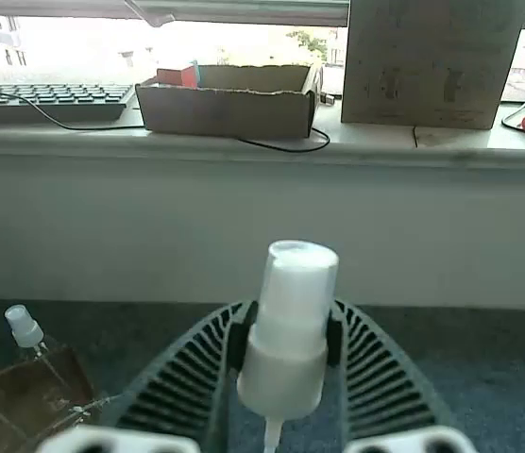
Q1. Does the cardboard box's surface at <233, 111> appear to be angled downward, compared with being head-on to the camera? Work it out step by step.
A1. Normal (right, down, forward): x=-0.20, y=0.64, z=-0.74
Result: Yes.

